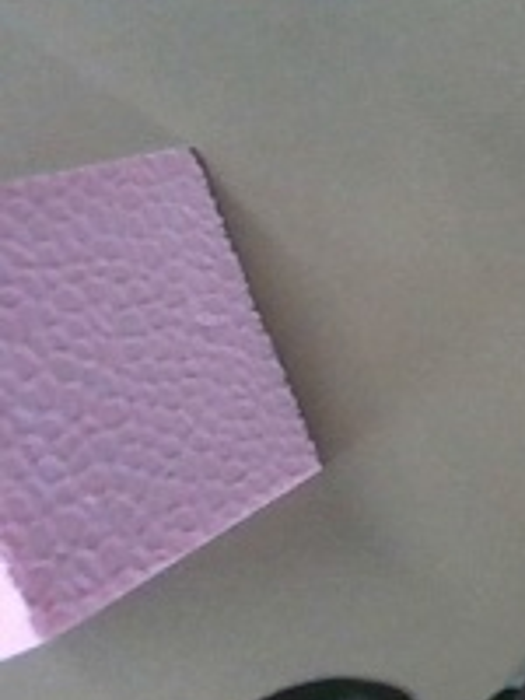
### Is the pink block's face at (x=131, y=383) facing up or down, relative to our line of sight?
up

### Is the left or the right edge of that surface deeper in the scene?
the right edge

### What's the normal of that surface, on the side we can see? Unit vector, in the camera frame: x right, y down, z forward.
x=0.74, y=-0.29, z=-0.61

